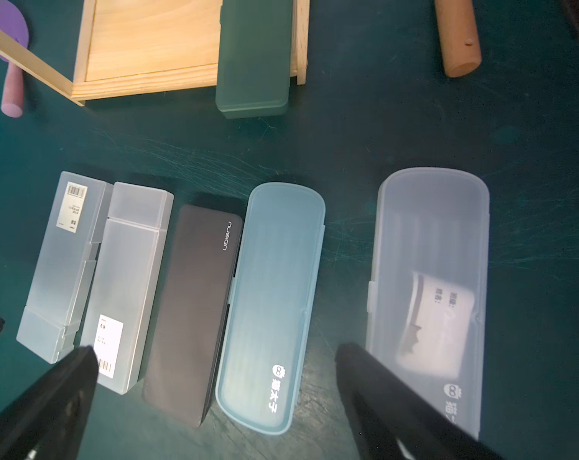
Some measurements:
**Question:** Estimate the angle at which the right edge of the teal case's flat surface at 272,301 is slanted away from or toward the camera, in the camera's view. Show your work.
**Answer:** Normal (right, down, forward): x=-0.03, y=-0.10, z=-0.99
Result: Toward the camera by 5°.

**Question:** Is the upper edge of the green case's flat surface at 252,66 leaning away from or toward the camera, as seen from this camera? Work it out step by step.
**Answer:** Normal (right, down, forward): x=-0.01, y=-0.07, z=-1.00
Result: Away from the camera.

